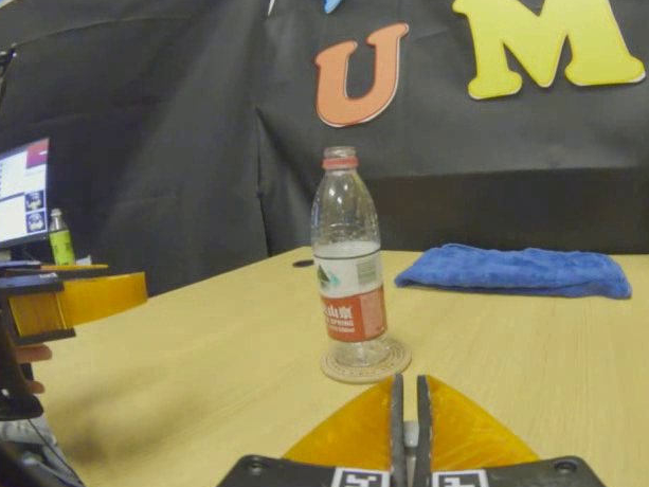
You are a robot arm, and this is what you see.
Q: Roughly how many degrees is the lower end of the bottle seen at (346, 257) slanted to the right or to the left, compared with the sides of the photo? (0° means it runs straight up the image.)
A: right by 7 degrees
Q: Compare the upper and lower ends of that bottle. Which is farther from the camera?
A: lower
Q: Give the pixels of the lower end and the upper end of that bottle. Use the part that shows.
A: (363, 367) and (336, 146)
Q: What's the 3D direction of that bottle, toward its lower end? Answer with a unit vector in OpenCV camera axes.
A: (0.11, 0.99, 0.13)
